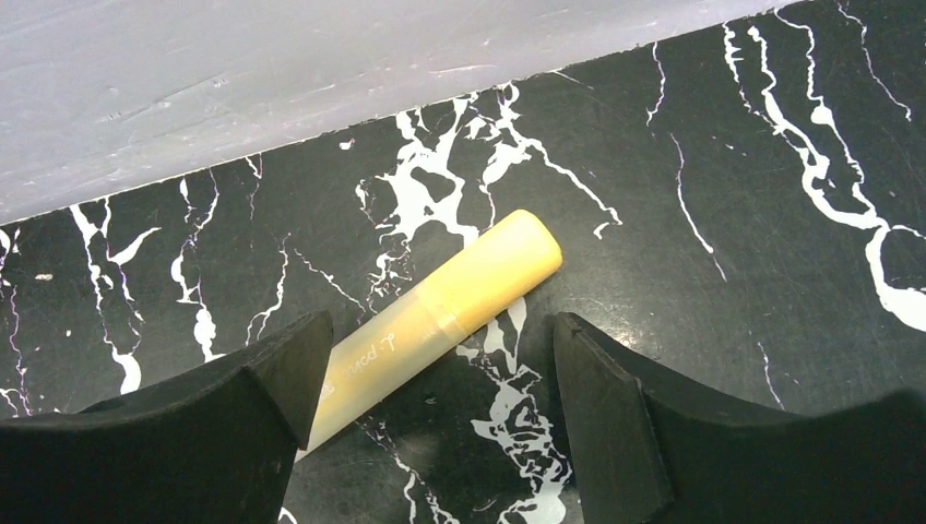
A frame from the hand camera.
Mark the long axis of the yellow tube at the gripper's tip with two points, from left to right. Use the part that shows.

[283, 441] and [544, 226]

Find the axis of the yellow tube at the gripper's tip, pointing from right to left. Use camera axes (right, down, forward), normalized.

[-0.77, 0.64, 0.04]

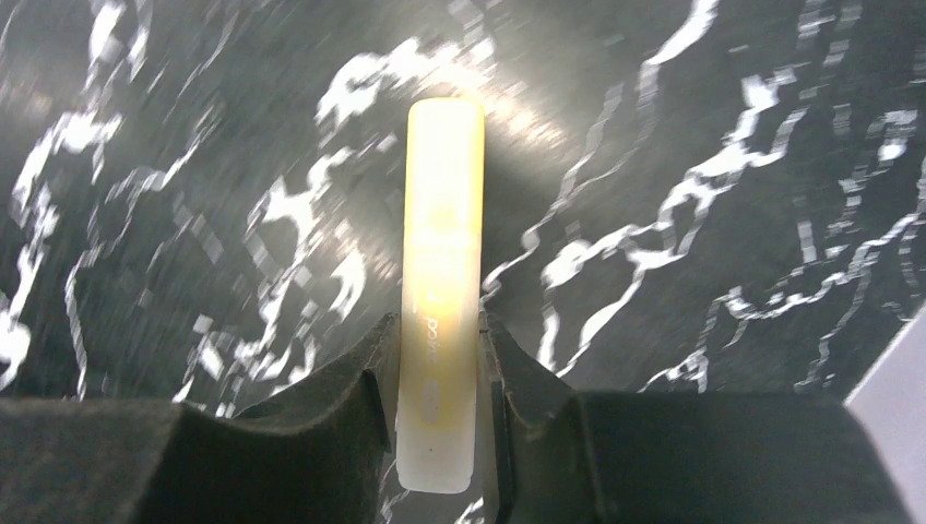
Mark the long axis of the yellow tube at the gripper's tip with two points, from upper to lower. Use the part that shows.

[447, 98] and [436, 492]

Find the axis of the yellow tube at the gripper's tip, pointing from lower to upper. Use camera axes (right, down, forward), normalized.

[0.03, -1.00, 0.02]

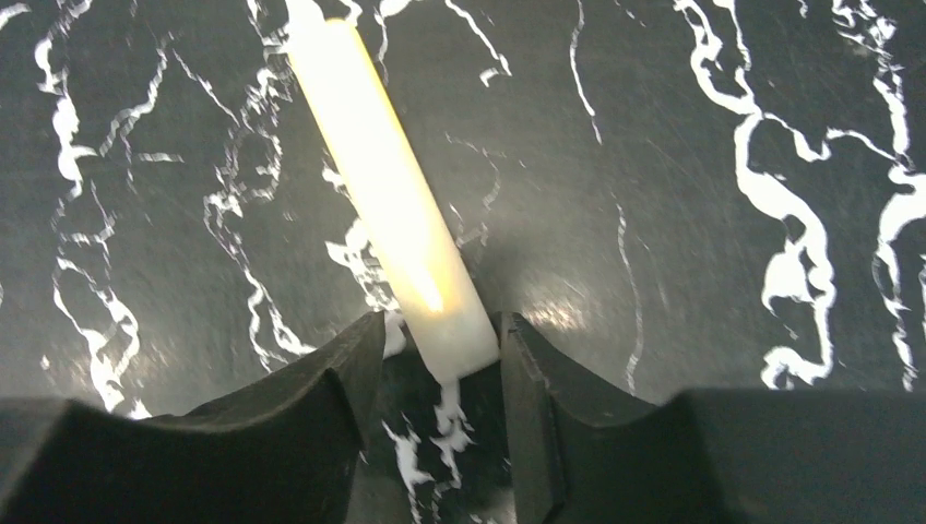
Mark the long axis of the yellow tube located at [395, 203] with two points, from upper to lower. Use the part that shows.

[308, 11] and [472, 372]

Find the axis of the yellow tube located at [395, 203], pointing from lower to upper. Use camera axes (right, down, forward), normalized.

[-0.42, -0.91, 0.07]

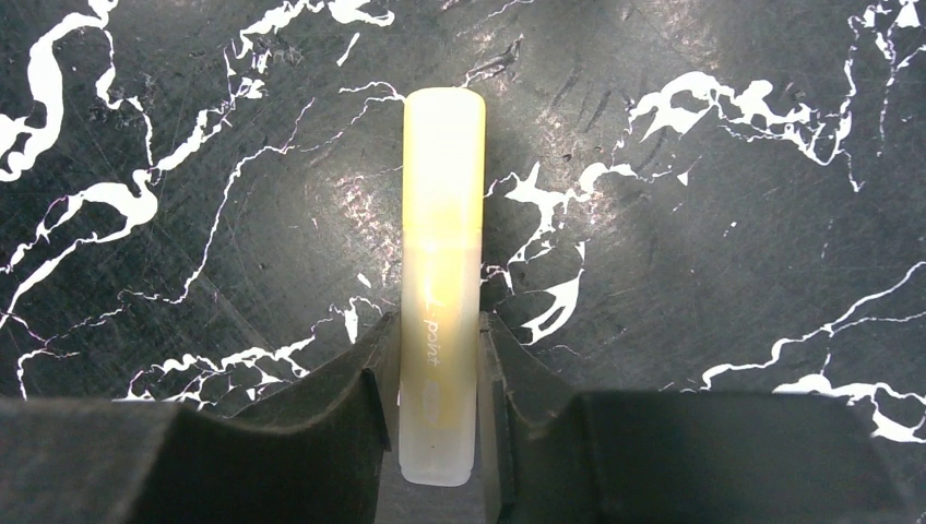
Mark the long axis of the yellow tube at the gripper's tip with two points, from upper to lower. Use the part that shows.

[444, 88] and [435, 486]

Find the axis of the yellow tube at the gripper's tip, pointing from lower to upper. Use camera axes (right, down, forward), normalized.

[0.03, -0.98, -0.18]

